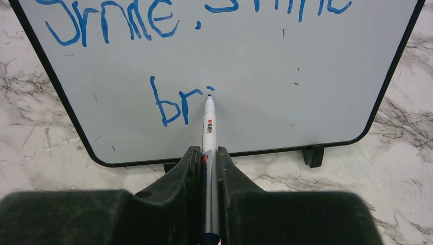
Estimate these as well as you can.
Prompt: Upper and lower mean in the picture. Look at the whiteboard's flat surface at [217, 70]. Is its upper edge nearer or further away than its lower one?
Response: Nearer

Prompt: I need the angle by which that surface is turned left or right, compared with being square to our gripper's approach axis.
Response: Right by 4°

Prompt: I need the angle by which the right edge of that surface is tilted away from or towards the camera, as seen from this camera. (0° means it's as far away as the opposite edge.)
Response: Away from the camera by 4°

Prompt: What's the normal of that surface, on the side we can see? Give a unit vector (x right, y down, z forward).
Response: (0.06, 0.56, -0.82)

